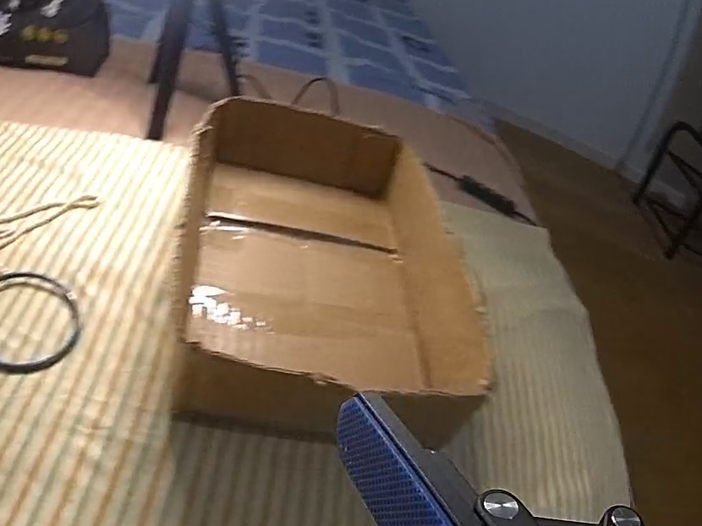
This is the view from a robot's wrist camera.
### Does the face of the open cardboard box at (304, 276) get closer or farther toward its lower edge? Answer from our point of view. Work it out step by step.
Normal (right, down, forward): (0.33, -0.72, -0.60)
Result: Closer.

